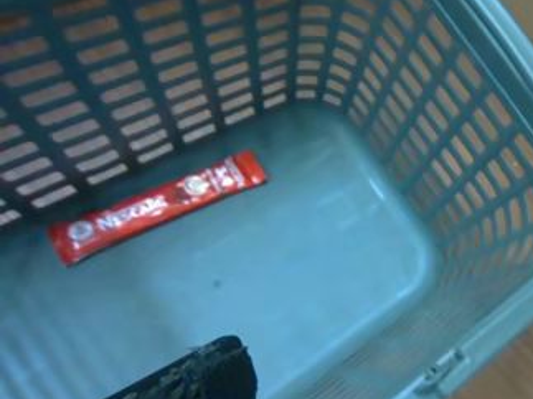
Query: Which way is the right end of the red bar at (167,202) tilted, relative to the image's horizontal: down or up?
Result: up
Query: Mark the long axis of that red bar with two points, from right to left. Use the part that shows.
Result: (260,164) and (54,249)
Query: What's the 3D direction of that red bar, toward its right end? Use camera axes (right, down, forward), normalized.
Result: x=0.89, y=-0.43, z=0.16
